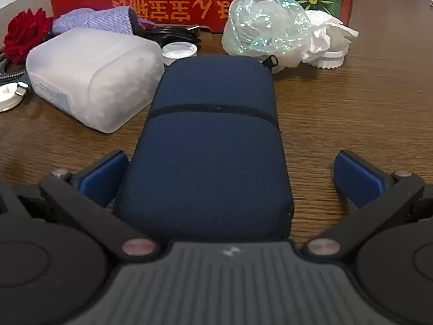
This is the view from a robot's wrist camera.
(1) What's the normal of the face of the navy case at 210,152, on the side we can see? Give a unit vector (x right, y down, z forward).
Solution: [-0.03, -0.68, -0.74]
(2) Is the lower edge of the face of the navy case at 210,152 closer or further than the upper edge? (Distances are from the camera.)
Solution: closer
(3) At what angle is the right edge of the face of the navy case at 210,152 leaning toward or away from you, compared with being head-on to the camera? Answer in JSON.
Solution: {"direction": "toward", "degrees": 3}
